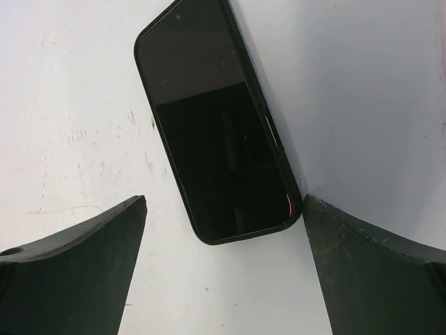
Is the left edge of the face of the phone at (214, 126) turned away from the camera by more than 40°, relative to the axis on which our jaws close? nope
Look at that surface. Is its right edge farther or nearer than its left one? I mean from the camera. nearer
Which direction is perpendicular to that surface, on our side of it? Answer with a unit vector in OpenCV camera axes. x=-0.51, y=0.12, z=-0.85
